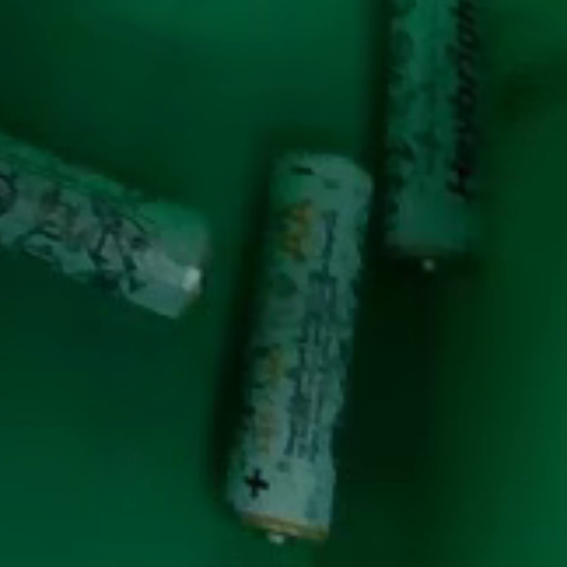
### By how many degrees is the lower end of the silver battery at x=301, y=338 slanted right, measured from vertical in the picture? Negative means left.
-7

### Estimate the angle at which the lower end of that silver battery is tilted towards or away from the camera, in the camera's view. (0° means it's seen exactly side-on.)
4 degrees towards

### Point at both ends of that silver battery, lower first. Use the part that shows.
x=278, y=538 and x=322, y=154

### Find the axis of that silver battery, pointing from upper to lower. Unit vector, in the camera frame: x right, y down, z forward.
(-0.15, 0.98, -0.11)

